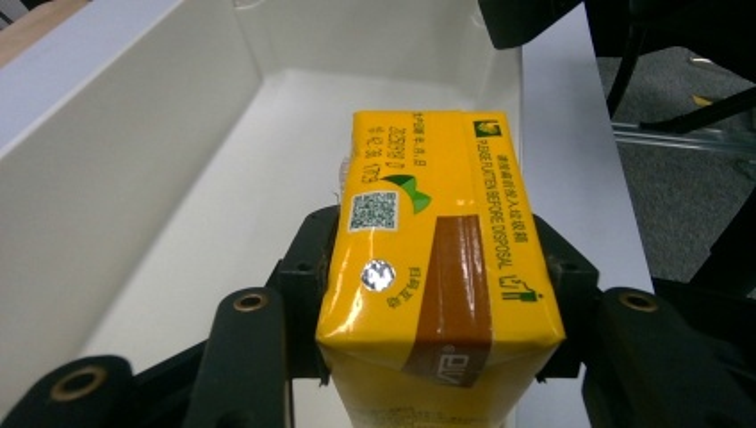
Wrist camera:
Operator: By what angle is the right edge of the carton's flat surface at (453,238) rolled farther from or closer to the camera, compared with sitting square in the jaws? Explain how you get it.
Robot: Normal (right, down, forward): x=-0.03, y=-0.65, z=-0.76
Line between the fingertips: x=1.00, y=0.01, z=0.00
Result: 2 degrees closer to the camera
